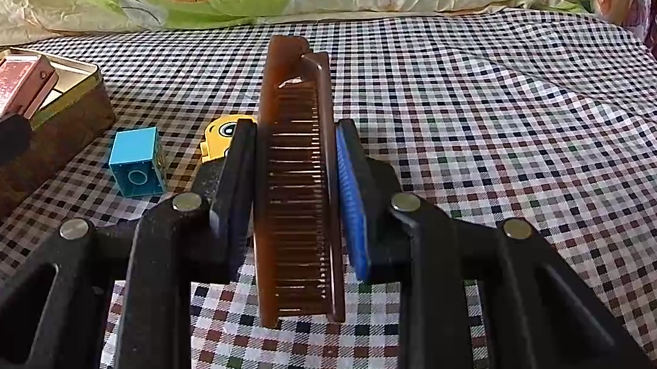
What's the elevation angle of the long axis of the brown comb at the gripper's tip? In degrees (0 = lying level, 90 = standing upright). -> 28°.
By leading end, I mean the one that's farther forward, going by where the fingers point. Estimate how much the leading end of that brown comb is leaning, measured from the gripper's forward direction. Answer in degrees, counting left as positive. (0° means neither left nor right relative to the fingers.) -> -1
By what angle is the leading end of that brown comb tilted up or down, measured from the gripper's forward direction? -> Up by 36°.
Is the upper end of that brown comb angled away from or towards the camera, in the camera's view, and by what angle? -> Away by 19°.
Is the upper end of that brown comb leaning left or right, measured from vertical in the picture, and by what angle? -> 0°.
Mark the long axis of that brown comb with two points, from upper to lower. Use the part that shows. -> 298,35 and 296,328
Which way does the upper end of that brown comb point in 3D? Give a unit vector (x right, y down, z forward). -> [-0.03, -0.96, 0.28]
